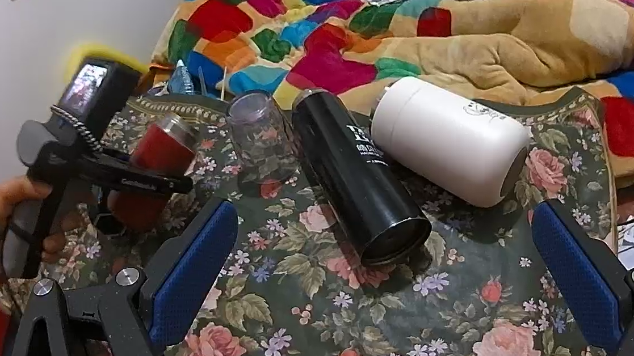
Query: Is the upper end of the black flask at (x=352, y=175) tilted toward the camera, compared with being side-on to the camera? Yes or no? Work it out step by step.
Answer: Ends: upper (x=305, y=90); lower (x=402, y=259)
Axis, lower to upper (right, down, forward): [-0.31, -0.68, 0.67]
Result: No
